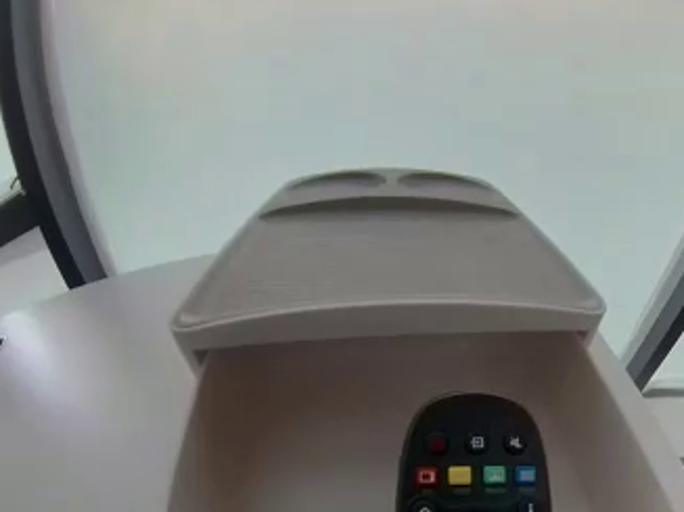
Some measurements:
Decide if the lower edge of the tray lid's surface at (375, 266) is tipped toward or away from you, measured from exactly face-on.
Toward.
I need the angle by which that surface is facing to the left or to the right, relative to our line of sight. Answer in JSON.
{"direction": "left", "degrees": 5}
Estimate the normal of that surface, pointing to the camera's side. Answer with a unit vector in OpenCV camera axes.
x=-0.11, y=-0.89, z=-0.45
